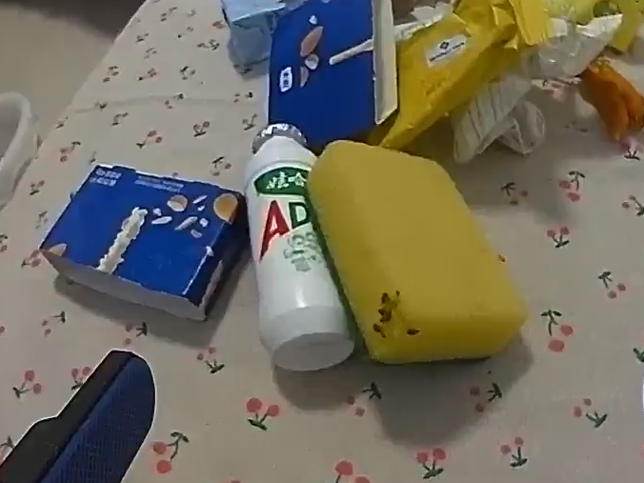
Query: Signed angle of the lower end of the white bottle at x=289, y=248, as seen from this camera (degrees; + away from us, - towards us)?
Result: -39
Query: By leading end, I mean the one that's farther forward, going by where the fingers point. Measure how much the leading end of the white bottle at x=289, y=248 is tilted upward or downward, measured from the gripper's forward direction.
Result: upward by 34 degrees
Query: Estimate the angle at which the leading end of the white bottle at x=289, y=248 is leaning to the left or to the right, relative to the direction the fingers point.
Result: to the left by 19 degrees
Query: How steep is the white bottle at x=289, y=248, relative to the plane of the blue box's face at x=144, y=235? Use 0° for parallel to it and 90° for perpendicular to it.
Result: 2 degrees
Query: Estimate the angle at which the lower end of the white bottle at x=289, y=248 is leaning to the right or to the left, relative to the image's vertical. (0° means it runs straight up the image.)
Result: to the right by 11 degrees
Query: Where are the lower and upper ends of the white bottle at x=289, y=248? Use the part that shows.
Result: x=314, y=370 and x=267, y=125
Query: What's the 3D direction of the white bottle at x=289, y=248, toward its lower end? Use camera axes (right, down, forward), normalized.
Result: x=0.18, y=0.78, z=-0.60
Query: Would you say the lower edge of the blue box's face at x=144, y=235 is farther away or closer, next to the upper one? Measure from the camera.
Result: closer
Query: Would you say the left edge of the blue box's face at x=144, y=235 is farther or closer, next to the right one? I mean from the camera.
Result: farther
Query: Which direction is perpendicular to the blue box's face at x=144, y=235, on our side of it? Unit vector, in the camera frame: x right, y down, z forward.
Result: x=-0.15, y=-0.60, z=-0.78
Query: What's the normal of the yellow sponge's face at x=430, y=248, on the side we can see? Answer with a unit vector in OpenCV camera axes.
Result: x=0.39, y=-0.65, z=-0.65
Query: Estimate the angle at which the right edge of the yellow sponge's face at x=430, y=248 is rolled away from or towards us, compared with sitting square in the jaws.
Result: away from us by 28 degrees
